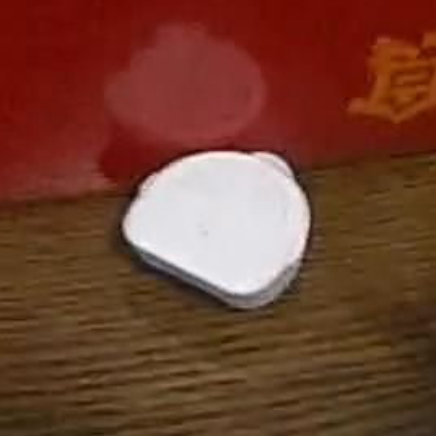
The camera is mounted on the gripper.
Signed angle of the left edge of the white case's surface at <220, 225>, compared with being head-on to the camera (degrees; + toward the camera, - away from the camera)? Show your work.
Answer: Normal (right, down, forward): (0.09, -0.57, -0.82)
Result: 7
